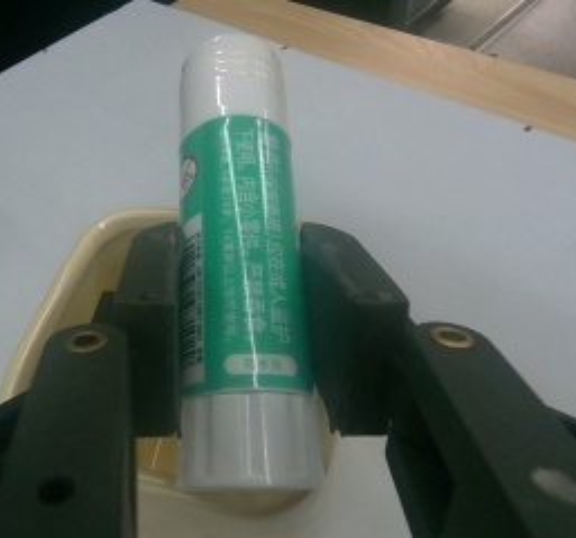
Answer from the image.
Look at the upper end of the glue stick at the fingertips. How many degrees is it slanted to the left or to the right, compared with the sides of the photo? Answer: To the left by 1 deg
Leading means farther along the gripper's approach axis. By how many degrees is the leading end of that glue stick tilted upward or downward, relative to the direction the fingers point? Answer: Upward by 50 deg
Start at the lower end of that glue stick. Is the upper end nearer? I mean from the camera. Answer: No
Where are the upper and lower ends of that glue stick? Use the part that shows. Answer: (x=237, y=35) and (x=242, y=490)
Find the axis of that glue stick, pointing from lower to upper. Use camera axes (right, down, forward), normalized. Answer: [-0.05, -0.92, 0.39]
